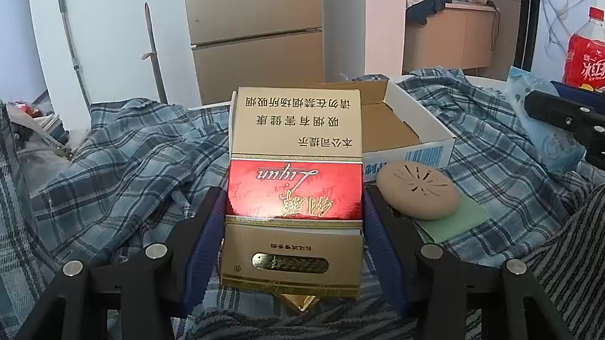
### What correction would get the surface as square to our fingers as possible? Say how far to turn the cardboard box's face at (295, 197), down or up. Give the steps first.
Normal (right, down, forward): x=0.00, y=-0.25, z=-0.97
Fingers: x=-0.04, y=-0.44, z=0.90
Result: turn it down by 40°

